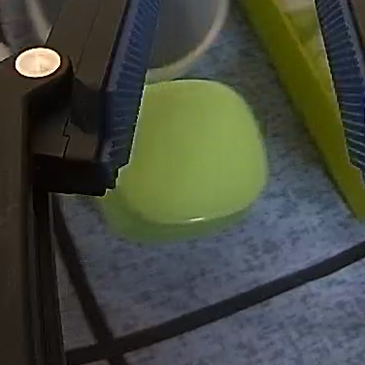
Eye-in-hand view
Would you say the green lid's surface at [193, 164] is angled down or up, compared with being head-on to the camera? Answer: Up.
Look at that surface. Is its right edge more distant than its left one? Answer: Yes.
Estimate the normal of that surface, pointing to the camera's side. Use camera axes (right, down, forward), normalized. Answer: [0.21, -0.14, -0.97]
